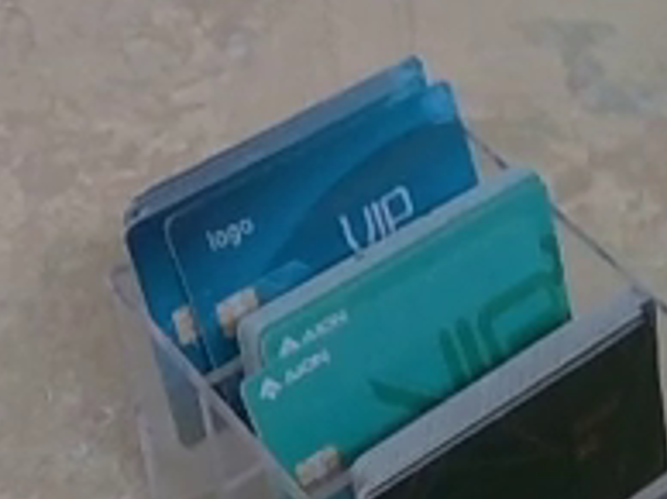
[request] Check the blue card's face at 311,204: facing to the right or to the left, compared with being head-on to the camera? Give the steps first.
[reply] Normal (right, down, forward): (0.61, 0.02, -0.79)
Result: right
